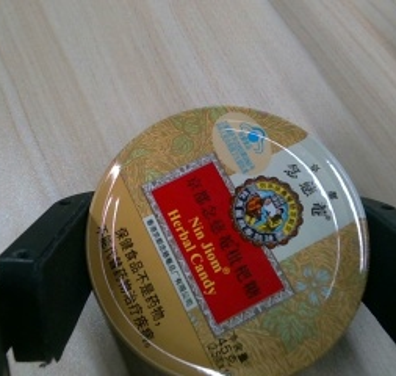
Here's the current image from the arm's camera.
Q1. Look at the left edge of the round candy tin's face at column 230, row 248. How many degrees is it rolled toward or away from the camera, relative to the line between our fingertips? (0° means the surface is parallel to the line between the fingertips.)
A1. Away by 2 degrees

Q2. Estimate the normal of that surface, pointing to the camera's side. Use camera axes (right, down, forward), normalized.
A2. [0.01, -0.28, -0.96]

